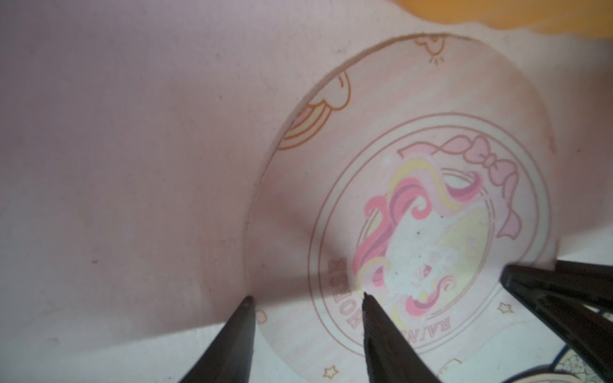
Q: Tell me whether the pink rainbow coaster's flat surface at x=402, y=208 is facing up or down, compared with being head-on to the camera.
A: Down.
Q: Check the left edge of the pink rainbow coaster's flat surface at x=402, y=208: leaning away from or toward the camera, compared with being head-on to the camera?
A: Toward the camera.
